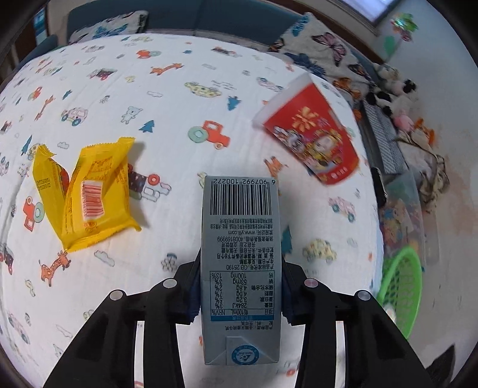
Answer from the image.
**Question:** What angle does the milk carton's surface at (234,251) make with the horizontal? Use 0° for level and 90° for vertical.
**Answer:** 12 deg

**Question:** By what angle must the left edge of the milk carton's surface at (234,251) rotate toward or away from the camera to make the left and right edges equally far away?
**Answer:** turn it away from the camera by 3 deg

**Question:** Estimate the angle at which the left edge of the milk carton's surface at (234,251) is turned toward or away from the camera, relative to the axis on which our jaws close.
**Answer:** toward by 4 deg

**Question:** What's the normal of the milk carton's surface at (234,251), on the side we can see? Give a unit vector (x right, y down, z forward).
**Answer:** (0.08, -0.32, -0.94)

